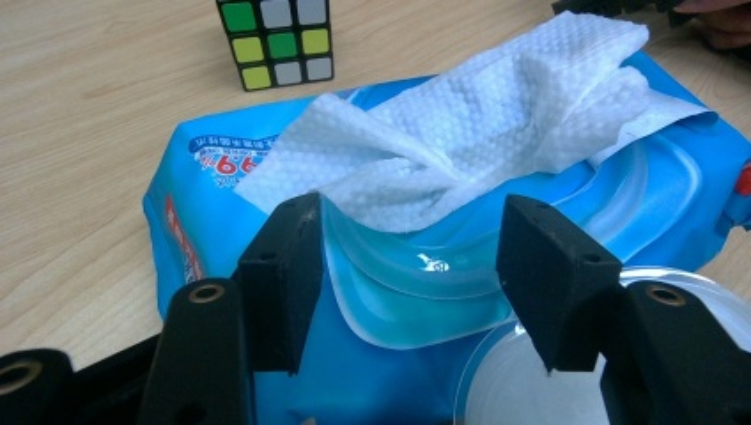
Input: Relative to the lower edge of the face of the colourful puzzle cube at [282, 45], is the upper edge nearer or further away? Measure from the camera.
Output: nearer
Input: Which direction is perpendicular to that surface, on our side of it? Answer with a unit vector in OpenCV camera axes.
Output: x=0.25, y=0.83, z=-0.51
